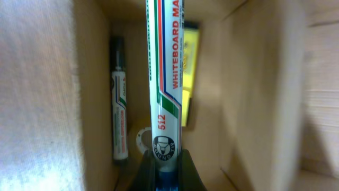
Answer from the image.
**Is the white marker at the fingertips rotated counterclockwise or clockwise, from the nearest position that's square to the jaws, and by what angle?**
0 degrees

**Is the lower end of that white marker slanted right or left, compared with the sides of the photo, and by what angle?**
0 degrees

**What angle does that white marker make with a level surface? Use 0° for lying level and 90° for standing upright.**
9 degrees

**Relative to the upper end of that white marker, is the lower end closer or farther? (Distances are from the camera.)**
farther

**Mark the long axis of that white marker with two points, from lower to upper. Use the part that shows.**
(166, 172) and (164, 0)

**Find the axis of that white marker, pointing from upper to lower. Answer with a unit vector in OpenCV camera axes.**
(0.00, 0.96, 0.27)

